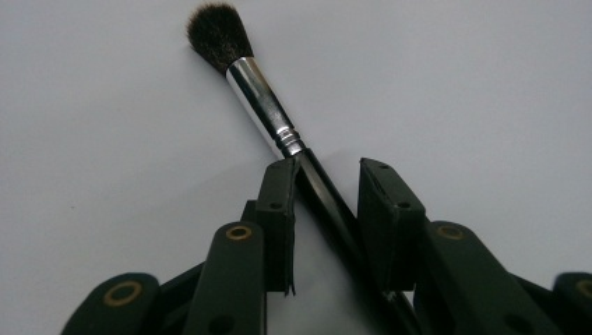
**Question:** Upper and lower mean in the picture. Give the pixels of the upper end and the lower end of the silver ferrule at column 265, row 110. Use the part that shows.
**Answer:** column 235, row 62 and column 293, row 154

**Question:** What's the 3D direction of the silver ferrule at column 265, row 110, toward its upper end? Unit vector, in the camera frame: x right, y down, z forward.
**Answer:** (-0.52, -0.82, 0.23)

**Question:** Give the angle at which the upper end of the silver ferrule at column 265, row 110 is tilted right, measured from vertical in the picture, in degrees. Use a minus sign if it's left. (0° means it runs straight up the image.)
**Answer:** -32

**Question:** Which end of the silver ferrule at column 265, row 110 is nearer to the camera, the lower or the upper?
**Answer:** The lower end

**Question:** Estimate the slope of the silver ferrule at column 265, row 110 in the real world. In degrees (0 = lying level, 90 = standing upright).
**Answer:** 4 degrees

